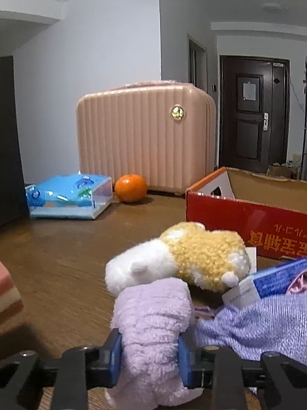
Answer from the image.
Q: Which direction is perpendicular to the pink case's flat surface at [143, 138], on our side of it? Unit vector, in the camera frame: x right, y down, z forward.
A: x=-0.41, y=0.28, z=-0.87
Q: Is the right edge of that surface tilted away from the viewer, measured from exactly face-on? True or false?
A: False
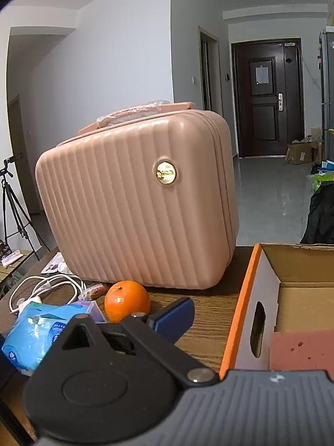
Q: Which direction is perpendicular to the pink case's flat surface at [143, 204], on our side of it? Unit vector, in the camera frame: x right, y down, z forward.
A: x=-0.40, y=0.44, z=-0.80
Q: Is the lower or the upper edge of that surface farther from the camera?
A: The lower edge
